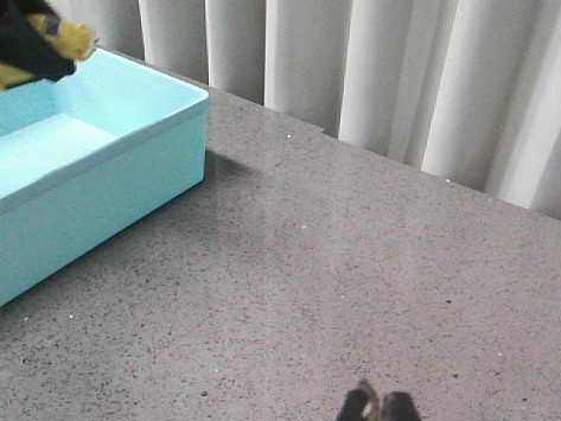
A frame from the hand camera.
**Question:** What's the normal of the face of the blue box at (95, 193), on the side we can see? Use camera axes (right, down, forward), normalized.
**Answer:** (0.81, 0.42, -0.41)

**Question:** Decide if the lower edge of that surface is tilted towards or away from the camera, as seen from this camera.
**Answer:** away

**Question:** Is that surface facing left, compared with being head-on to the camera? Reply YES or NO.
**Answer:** NO

